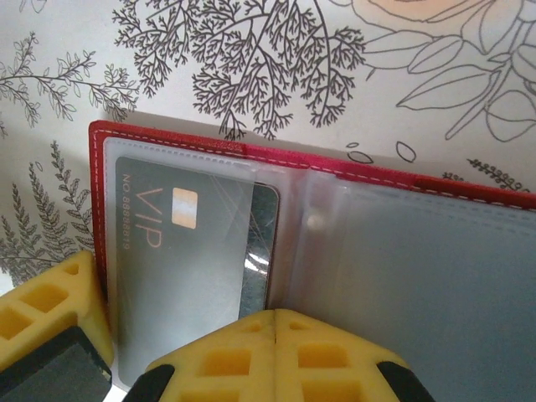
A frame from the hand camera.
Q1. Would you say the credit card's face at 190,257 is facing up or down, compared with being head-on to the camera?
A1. Down

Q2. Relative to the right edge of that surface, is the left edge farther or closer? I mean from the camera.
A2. Farther

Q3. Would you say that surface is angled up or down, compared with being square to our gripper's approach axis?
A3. Up

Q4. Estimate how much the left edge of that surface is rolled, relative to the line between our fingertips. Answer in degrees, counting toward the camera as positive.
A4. -20

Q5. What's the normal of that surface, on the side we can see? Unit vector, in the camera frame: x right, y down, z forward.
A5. [-0.35, 0.22, -0.91]

